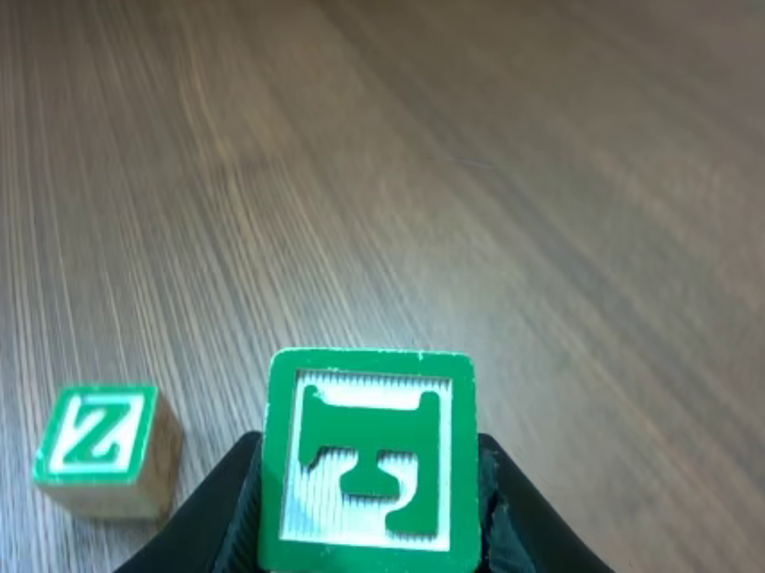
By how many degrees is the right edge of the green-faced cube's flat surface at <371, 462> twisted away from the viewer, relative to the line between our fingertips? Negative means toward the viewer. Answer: -3
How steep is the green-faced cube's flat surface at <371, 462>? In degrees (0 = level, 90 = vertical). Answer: 18 degrees
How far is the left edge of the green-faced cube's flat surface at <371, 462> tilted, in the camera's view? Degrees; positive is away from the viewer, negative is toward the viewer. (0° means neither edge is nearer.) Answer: 3
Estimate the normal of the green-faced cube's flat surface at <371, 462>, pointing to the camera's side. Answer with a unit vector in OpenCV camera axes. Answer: x=-0.04, y=-0.33, z=-0.94
